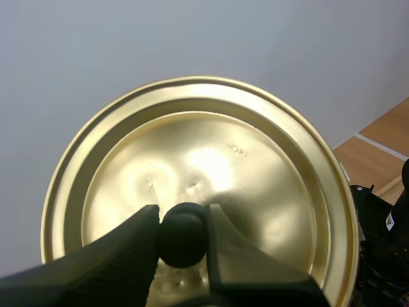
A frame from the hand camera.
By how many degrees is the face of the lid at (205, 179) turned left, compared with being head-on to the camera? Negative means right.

8

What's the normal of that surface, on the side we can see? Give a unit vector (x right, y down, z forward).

(-0.15, -0.11, -0.98)

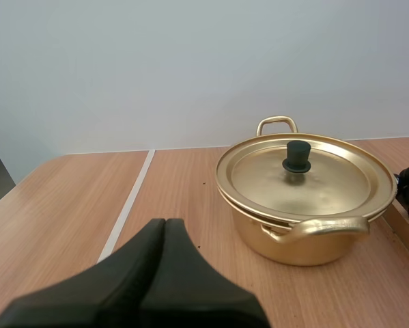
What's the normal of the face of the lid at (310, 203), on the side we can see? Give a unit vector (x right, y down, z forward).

(-0.08, -0.87, -0.49)

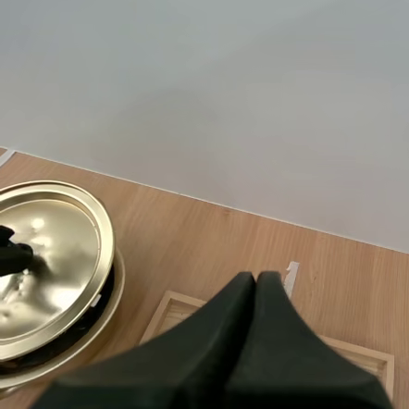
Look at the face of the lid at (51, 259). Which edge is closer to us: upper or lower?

the lower edge

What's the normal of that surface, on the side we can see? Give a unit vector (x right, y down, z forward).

(-0.13, -0.47, -0.87)

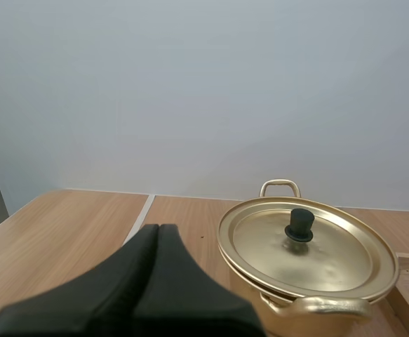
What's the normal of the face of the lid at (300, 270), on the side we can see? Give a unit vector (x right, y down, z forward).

(0.02, -0.94, -0.35)

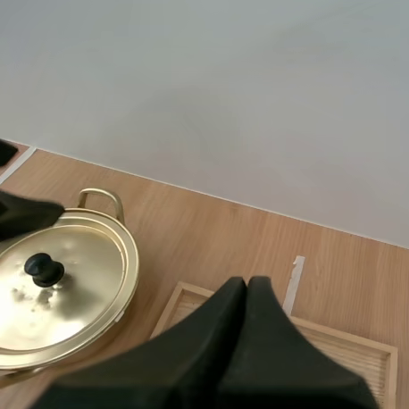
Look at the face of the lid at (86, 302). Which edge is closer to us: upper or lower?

the lower edge

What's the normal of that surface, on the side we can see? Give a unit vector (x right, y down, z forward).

(-0.02, -0.63, -0.78)

